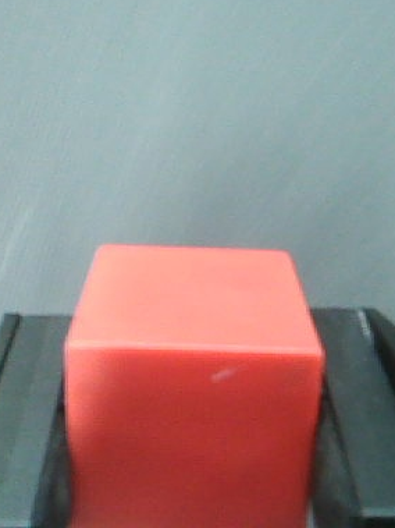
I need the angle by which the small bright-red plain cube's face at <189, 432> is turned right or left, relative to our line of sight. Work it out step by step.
Normal (right, down, forward): x=0.04, y=0.47, z=-0.88
Result: 2 degrees right.
